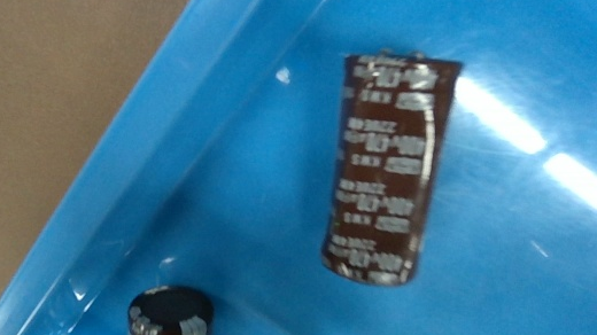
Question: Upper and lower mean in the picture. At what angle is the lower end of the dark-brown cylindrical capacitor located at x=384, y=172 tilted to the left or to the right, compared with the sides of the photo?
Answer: left by 9°

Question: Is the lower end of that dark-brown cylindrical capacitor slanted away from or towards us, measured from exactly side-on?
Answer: away

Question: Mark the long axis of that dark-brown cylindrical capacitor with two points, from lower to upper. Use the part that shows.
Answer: x=367, y=282 and x=401, y=56

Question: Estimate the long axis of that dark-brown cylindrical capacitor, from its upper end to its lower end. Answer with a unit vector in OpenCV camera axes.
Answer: x=-0.07, y=0.96, z=0.28

